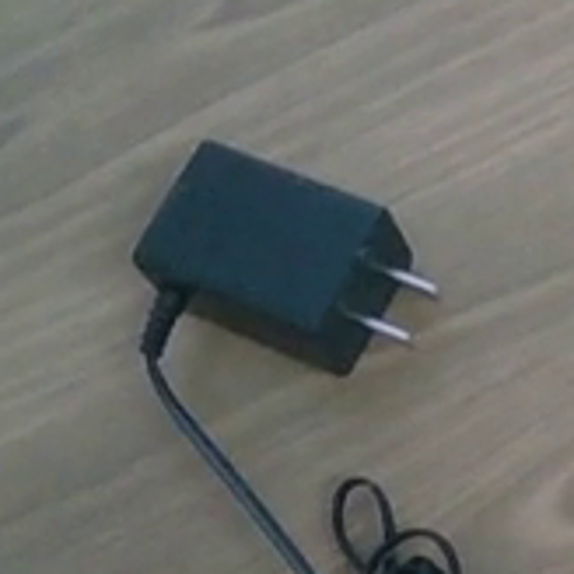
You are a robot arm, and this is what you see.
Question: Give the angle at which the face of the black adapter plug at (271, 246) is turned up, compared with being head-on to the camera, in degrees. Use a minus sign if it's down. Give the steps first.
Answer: Normal (right, down, forward): [-0.32, -0.44, -0.84]
Result: 30

